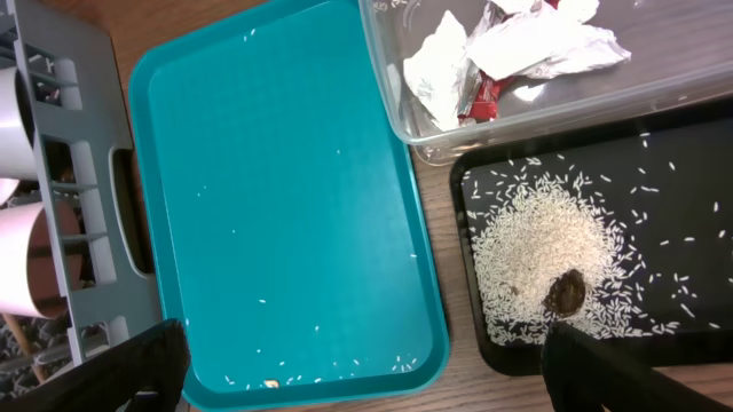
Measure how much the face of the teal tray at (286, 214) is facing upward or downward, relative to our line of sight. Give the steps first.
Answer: Normal (right, down, forward): (-0.25, -0.03, -0.97)
Result: 0°
